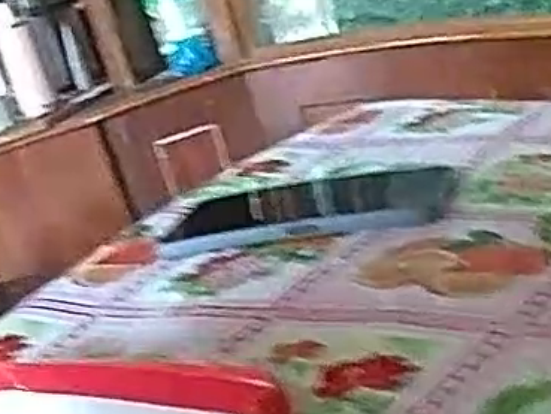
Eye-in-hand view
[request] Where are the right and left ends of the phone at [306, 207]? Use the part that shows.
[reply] [459, 190] and [156, 235]
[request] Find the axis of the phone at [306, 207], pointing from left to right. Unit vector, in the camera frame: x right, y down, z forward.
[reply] [0.92, -0.13, -0.37]
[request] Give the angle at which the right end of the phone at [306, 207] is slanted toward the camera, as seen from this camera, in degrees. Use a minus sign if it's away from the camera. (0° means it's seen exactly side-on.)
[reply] 20
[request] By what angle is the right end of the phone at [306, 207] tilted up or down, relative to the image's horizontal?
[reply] Up by 8°.
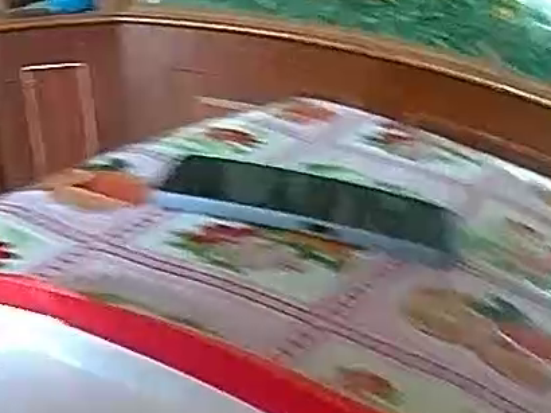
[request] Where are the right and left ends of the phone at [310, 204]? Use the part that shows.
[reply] [459, 243] and [158, 177]
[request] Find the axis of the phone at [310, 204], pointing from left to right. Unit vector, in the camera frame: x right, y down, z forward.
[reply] [0.98, 0.16, -0.14]
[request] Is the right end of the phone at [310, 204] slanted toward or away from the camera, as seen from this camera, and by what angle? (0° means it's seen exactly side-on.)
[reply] Toward by 6°.
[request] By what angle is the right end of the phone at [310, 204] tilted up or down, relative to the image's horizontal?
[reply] Down by 12°.
